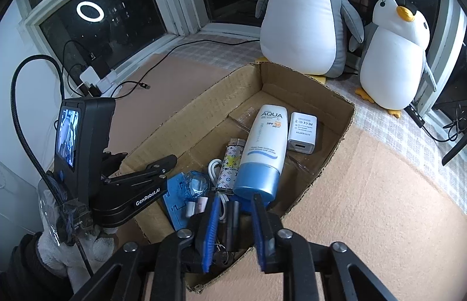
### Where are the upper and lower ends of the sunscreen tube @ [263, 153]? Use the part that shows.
[273, 104] and [252, 202]

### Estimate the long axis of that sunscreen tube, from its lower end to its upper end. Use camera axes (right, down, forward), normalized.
[0.26, -0.76, 0.59]

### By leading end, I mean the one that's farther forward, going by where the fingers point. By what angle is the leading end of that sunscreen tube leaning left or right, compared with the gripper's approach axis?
right by 19°

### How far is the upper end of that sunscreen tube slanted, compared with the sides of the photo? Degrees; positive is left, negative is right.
-12

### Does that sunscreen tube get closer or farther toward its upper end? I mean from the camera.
farther

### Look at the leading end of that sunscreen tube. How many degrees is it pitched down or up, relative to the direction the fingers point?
up by 38°

